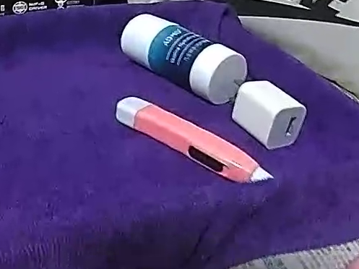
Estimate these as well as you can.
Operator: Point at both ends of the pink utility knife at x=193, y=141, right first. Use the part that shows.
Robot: x=266, y=183 and x=117, y=103
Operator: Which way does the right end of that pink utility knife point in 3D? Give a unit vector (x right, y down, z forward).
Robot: [0.82, 0.43, -0.38]
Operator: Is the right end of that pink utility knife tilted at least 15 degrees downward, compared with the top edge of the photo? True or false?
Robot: True
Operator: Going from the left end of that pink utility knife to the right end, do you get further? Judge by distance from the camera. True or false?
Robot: False
